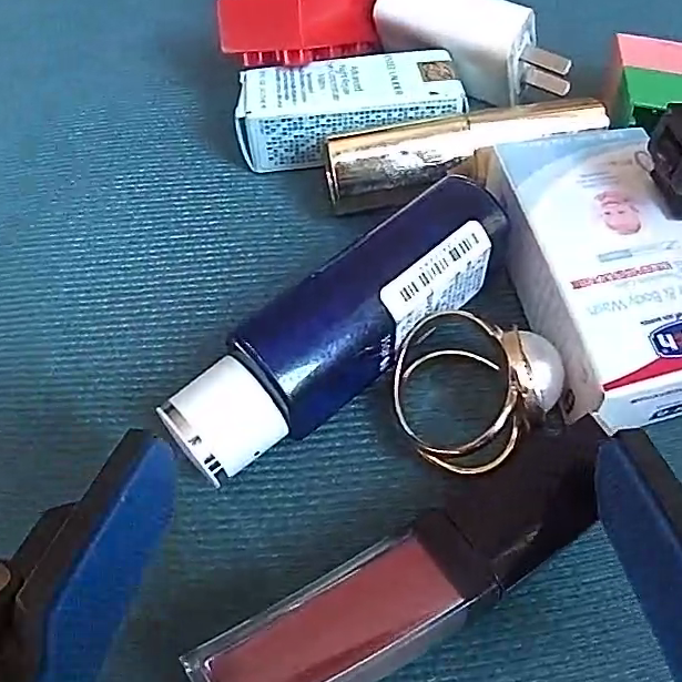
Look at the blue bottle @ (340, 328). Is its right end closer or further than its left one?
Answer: further
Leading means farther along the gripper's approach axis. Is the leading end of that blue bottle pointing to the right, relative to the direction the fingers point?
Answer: yes
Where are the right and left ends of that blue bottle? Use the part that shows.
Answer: (493, 197) and (187, 458)
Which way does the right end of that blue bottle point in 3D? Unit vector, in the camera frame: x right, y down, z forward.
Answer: x=0.74, y=-0.63, z=0.23
